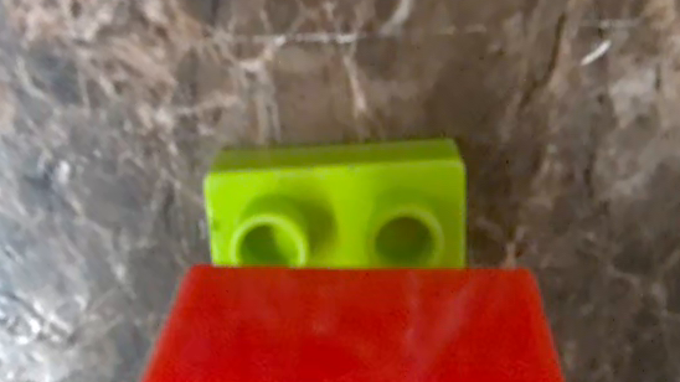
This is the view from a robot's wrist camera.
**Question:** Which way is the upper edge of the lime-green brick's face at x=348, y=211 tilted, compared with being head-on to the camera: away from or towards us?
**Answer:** towards us

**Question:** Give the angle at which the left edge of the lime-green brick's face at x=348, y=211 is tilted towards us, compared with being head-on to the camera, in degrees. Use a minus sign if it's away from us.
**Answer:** -1

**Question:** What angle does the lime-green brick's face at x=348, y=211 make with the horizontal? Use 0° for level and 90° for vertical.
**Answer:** 1 degree

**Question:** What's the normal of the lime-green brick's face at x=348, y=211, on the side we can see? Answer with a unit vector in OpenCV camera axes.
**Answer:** [-0.03, 0.33, -0.94]

